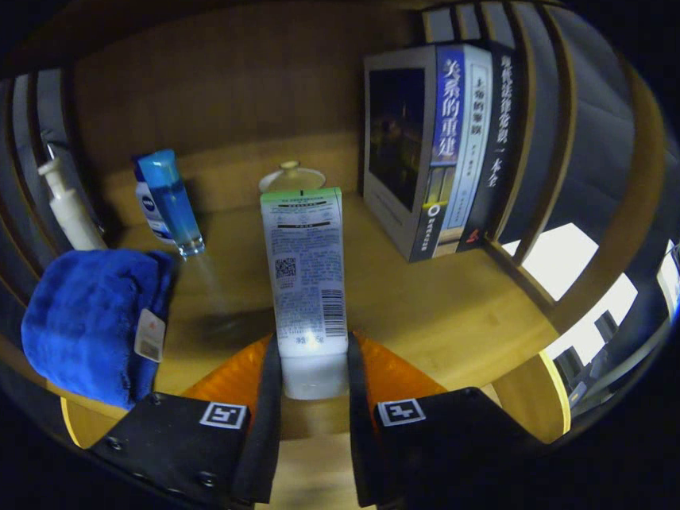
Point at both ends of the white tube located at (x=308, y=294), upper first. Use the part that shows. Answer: (x=303, y=188) and (x=314, y=400)
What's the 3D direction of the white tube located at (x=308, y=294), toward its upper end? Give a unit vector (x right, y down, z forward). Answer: [-0.05, -1.00, 0.02]
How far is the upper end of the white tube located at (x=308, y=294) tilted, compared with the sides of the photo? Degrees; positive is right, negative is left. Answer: -3
